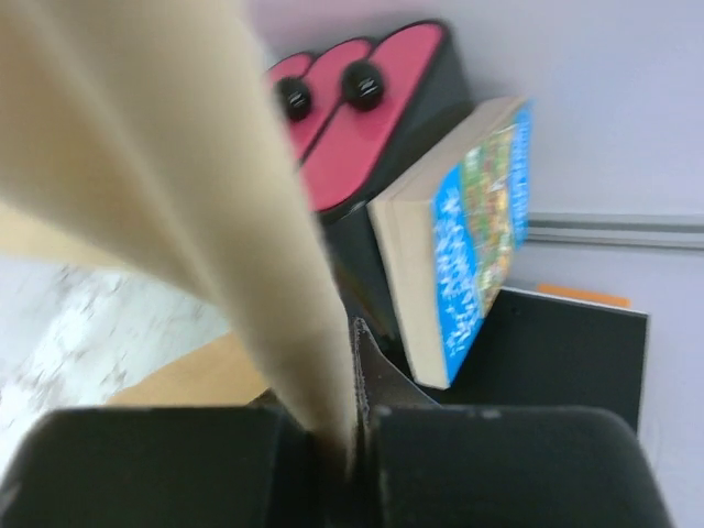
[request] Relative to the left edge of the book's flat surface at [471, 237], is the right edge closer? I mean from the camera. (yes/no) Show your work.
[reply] Normal (right, down, forward): x=0.83, y=0.13, z=-0.55
Result: No
